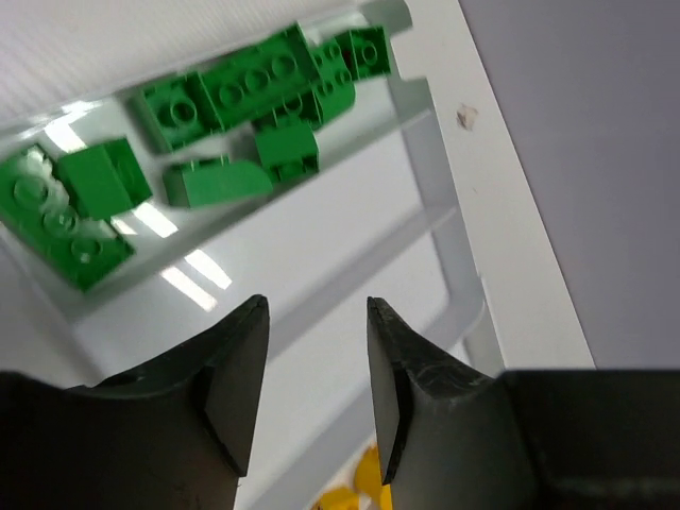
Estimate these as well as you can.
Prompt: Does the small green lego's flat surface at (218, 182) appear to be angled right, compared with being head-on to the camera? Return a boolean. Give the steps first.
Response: Normal (right, down, forward): [0.62, 0.14, -0.77]
Result: True

